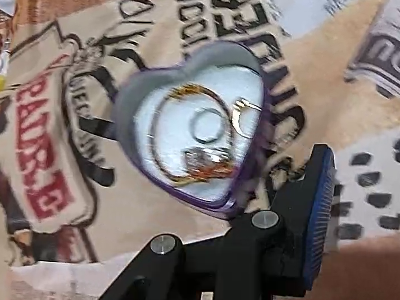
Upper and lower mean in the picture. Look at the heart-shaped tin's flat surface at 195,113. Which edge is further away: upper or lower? The upper edge.
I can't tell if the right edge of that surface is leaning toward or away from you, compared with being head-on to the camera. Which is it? Toward me.
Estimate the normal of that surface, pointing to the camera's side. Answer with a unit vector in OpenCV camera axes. [-0.31, -0.34, -0.89]
